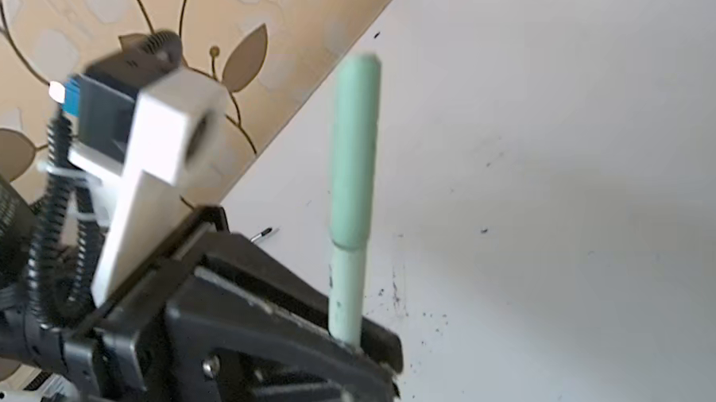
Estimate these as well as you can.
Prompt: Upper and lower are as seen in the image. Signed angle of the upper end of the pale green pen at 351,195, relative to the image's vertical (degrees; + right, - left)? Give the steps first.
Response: Ends: upper 359,54; lower 344,343
Result: 3

